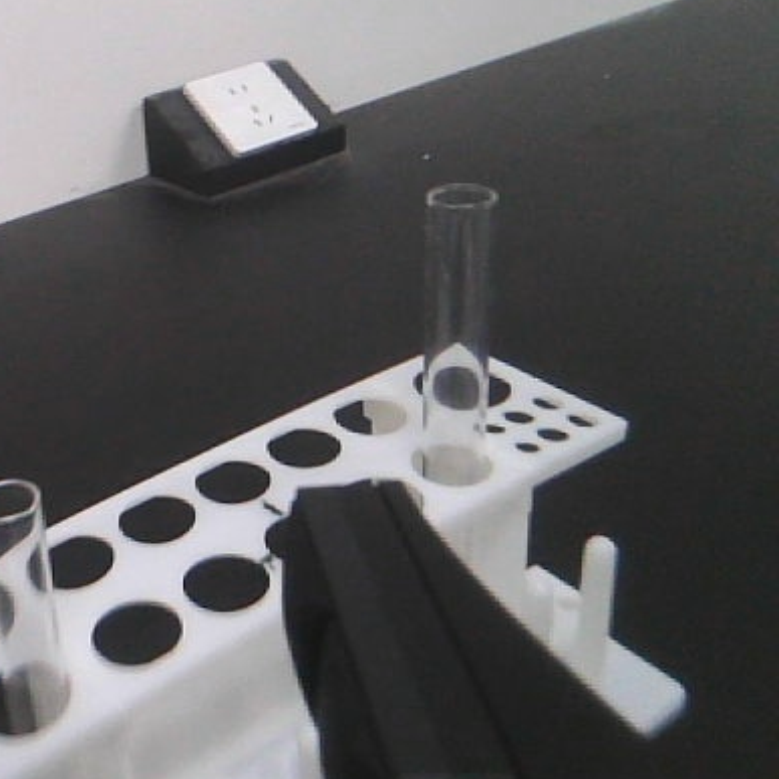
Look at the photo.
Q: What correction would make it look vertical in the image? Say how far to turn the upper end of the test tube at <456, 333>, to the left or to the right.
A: 0°
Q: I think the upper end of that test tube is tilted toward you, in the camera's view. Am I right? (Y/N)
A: Y
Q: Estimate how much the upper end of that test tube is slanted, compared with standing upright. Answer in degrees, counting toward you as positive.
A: 2
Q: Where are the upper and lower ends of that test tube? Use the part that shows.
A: <456, 183> and <456, 484>
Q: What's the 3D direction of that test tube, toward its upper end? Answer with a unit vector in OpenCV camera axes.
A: x=-0.02, y=-0.83, z=-0.55
